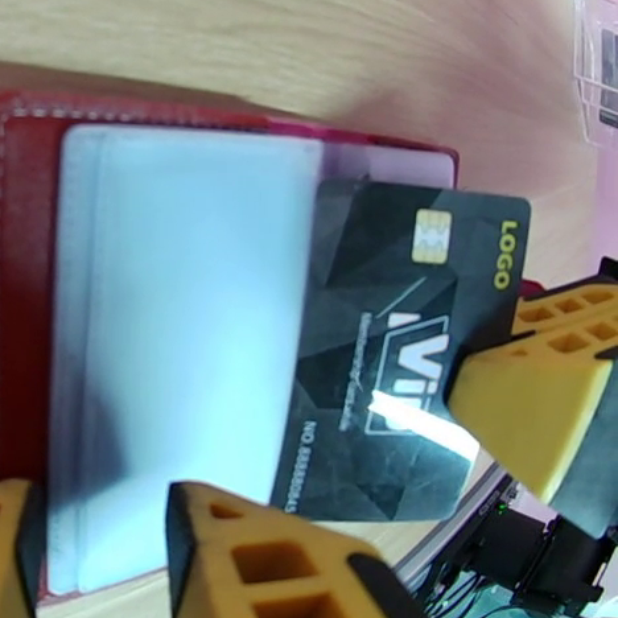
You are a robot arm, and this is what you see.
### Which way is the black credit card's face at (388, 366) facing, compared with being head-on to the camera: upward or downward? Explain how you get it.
Normal (right, down, forward): x=0.06, y=0.27, z=-0.96
Result: down

